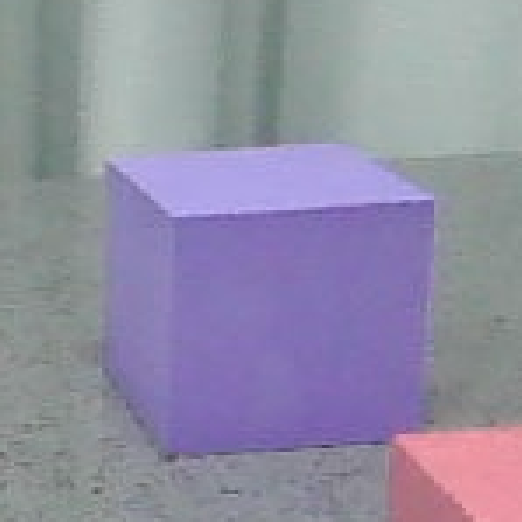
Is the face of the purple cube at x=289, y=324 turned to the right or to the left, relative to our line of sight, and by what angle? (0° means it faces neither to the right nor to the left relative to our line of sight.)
20° right.
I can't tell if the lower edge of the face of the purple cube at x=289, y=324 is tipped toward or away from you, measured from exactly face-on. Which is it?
Away.
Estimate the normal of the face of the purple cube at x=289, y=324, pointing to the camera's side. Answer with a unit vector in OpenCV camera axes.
[0.31, 0.29, -0.91]
